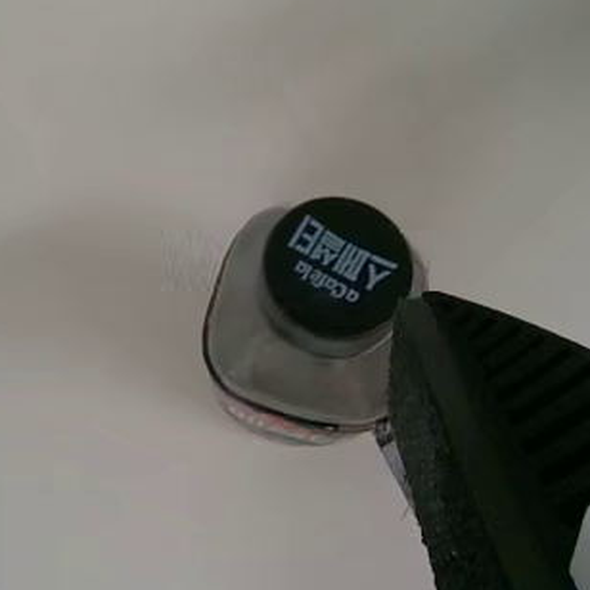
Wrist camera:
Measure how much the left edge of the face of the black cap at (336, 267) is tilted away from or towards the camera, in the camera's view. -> Towards by 7°
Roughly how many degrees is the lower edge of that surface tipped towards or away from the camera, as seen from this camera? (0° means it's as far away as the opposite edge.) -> Towards by 18°
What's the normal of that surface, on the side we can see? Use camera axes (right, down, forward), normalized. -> x=0.07, y=-0.26, z=-0.96
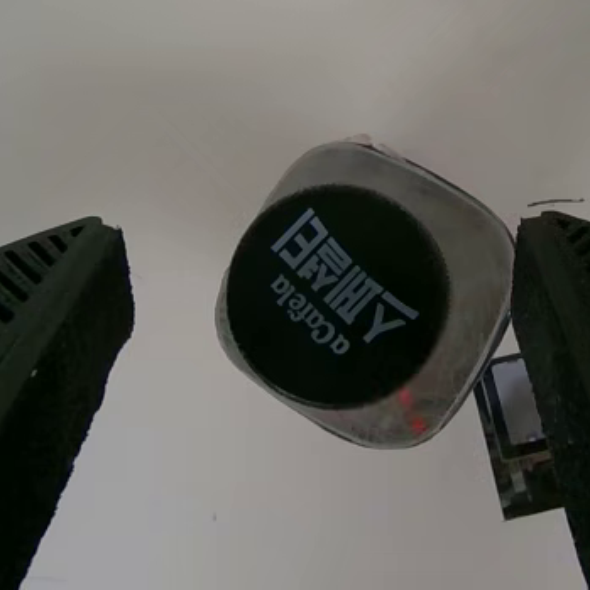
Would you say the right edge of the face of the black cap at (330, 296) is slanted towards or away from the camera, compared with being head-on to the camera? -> Towards
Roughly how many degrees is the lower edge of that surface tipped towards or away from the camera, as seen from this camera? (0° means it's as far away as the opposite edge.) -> Away by 2°
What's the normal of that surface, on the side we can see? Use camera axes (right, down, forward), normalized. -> x=-0.21, y=0.03, z=-0.98
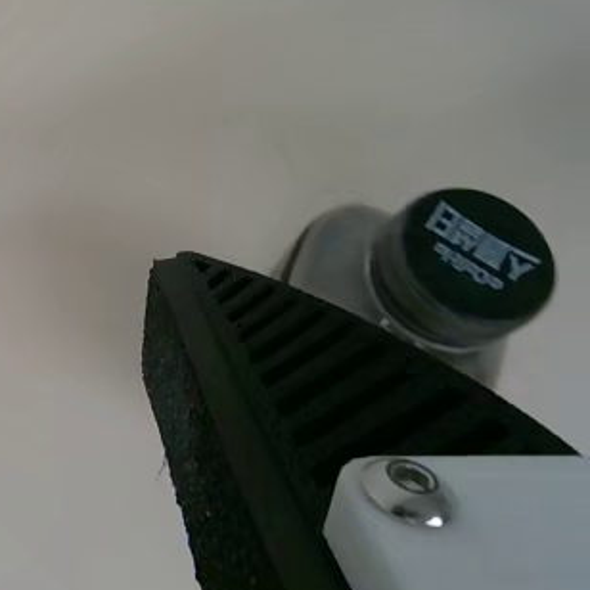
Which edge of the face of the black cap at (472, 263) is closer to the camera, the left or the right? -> Left
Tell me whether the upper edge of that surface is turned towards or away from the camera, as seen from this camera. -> Away
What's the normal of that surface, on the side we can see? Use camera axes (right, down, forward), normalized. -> x=0.30, y=-0.34, z=-0.89
